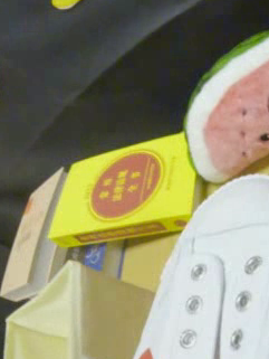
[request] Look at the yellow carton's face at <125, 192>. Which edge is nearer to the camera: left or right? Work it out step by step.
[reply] Normal (right, down, forward): (-0.53, -0.54, -0.66)
Result: right
